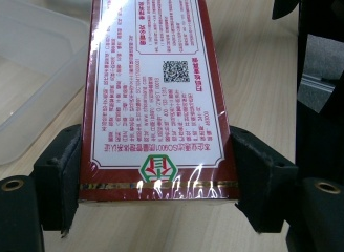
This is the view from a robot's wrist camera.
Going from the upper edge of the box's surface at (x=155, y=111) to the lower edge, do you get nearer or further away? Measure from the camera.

Nearer.

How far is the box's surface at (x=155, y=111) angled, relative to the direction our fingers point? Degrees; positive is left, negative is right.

-1

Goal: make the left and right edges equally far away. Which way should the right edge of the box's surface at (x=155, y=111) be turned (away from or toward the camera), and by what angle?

Turn it 7° toward the camera.

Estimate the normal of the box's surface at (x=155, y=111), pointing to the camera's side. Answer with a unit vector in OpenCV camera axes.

(0.17, -0.35, -0.92)

